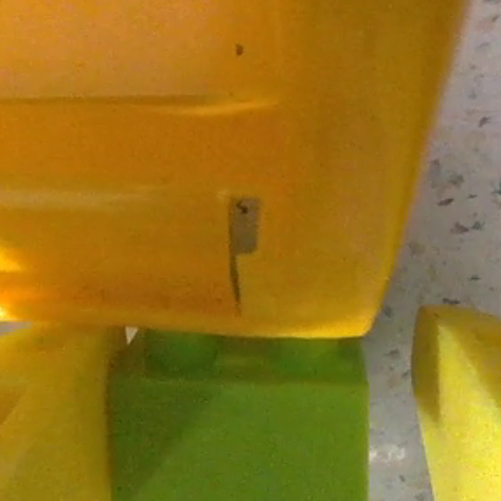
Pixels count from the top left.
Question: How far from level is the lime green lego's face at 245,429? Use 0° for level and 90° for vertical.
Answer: 5 degrees.

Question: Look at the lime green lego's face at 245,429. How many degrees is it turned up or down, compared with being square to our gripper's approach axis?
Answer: 18 degrees up.

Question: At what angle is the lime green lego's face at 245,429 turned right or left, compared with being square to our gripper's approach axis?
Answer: 5 degrees left.

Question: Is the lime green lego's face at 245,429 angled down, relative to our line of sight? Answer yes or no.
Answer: Yes.

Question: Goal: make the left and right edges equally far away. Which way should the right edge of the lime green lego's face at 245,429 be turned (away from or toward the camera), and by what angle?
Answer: Turn it 8 degrees away from the camera.

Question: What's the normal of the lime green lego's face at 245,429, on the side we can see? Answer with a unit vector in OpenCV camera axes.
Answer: x=-0.11, y=0.37, z=-0.92

